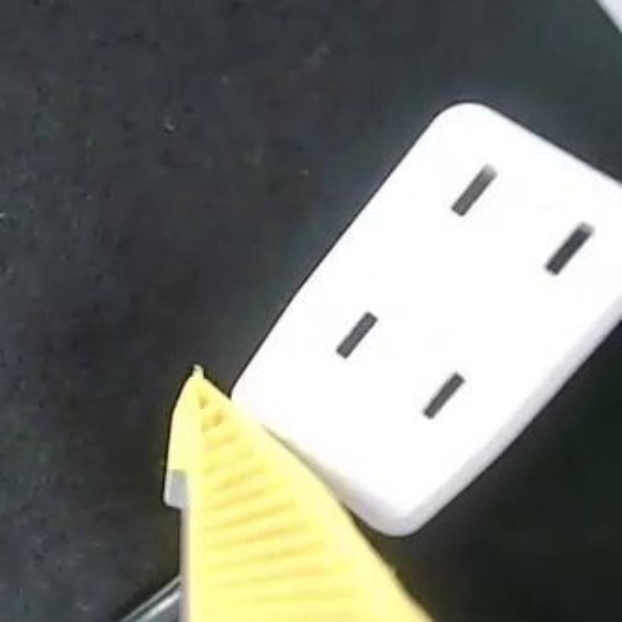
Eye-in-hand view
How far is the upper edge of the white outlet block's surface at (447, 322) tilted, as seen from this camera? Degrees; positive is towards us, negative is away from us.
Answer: -5
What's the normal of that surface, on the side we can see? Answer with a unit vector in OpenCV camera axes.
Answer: (-0.16, -0.10, -0.98)
